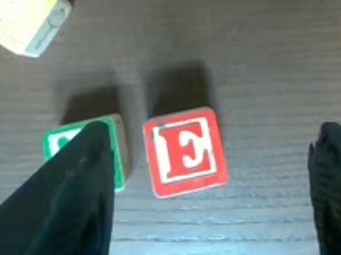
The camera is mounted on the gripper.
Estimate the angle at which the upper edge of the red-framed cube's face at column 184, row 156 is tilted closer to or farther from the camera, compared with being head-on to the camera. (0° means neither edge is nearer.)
Closer by 8 degrees.

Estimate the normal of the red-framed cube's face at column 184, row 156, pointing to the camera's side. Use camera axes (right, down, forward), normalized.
(-0.02, 0.08, -1.00)

